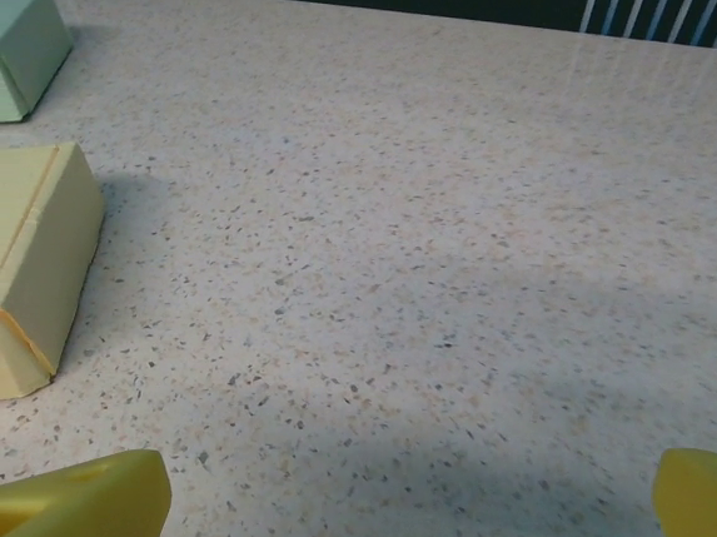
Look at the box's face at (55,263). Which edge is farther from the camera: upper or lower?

upper

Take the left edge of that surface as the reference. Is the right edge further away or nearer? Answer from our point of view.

further away

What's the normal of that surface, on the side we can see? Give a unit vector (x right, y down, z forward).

(0.99, -0.09, 0.09)

